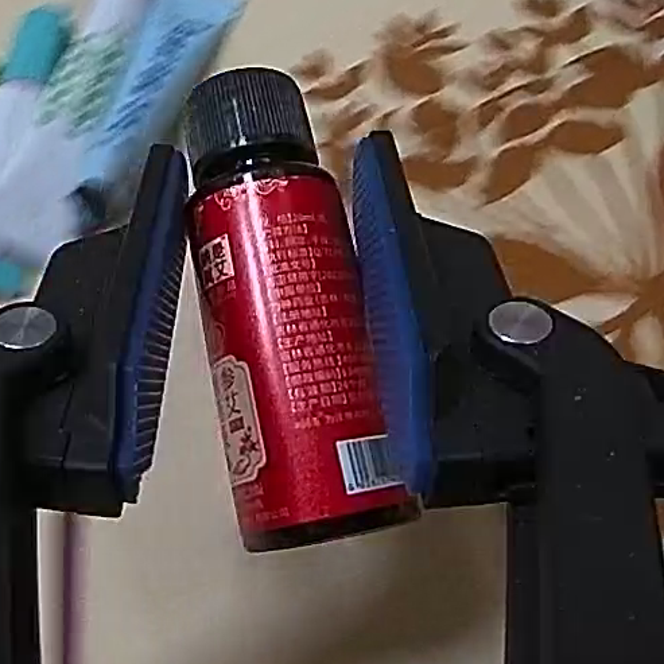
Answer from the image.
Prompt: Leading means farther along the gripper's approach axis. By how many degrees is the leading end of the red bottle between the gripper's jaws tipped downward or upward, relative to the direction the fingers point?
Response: up by 28°

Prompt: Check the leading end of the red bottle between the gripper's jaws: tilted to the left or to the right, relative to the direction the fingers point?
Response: left

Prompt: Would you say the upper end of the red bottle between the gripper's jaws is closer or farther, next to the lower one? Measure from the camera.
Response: farther

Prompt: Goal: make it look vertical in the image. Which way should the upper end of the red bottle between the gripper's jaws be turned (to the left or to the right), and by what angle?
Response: turn it right by 10°

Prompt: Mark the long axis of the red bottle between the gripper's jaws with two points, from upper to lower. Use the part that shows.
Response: <242, 69> and <324, 541>

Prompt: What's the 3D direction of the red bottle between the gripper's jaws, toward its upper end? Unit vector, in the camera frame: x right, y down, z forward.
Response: (-0.19, -0.92, 0.35)

